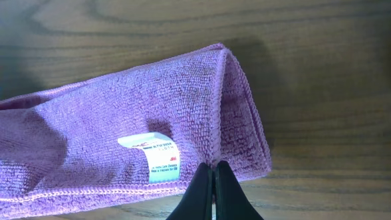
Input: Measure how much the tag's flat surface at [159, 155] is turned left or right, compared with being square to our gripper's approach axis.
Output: 24 degrees left.
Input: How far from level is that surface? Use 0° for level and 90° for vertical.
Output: 18 degrees.
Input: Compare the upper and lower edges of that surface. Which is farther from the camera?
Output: Lower.
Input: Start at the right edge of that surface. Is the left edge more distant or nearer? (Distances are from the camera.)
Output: More distant.
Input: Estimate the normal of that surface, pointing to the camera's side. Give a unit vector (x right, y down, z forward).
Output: x=-0.45, y=0.14, z=-0.88
